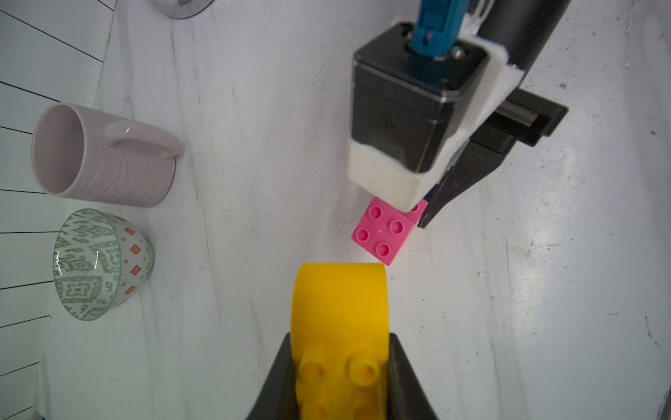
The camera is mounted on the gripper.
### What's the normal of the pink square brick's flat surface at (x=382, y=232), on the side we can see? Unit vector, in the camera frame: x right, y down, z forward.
x=-0.32, y=0.05, z=-0.94

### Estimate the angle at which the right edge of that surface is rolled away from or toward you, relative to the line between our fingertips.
16 deg toward

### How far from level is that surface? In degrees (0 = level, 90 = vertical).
5 deg

